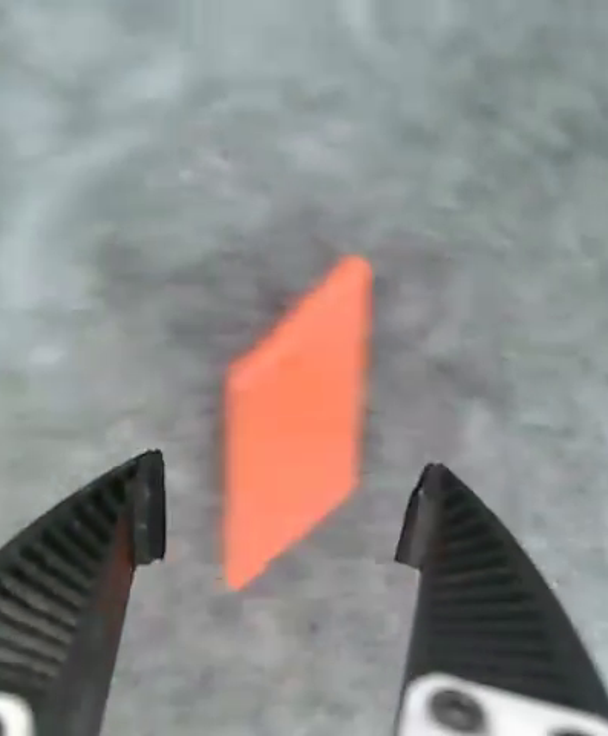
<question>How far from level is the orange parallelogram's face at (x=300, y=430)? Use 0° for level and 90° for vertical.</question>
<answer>9°.</answer>
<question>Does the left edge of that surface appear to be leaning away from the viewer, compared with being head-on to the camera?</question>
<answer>No.</answer>
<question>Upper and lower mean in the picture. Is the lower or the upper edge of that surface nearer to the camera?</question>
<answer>Upper.</answer>
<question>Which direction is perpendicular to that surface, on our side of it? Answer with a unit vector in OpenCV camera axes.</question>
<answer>[0.34, 0.37, -0.86]</answer>
